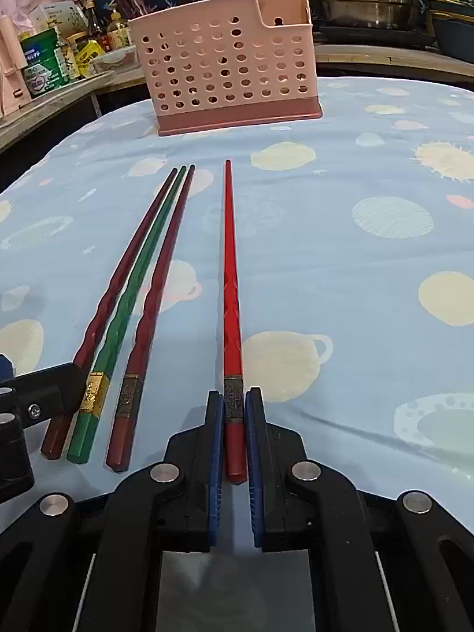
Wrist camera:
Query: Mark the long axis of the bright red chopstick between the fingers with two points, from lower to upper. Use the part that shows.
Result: (235, 483) and (227, 159)
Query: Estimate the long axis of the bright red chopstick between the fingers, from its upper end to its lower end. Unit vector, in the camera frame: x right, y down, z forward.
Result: x=0.03, y=0.72, z=-0.69
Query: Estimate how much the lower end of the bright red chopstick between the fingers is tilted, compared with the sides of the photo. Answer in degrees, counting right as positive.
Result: 1
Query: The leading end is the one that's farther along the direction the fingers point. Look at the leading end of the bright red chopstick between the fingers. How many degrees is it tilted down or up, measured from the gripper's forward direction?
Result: 31 degrees up
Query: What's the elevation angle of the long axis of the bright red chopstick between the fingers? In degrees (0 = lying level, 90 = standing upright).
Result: 2 degrees
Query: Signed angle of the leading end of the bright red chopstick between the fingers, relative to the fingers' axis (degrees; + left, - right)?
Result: 2
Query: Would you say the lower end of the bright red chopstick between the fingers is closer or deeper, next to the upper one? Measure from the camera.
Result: Closer
